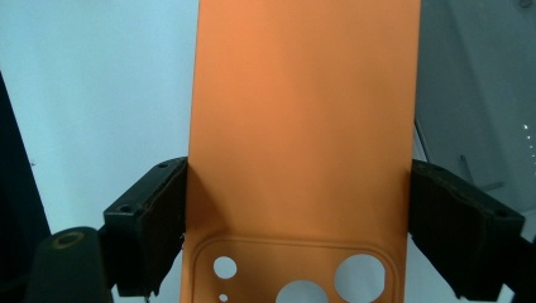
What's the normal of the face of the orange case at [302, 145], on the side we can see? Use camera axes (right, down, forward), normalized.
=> x=-0.01, y=-0.01, z=-1.00
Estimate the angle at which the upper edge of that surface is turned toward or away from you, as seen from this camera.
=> away from me by 2 degrees
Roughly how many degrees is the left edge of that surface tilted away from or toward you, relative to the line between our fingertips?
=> away from me by 1 degree
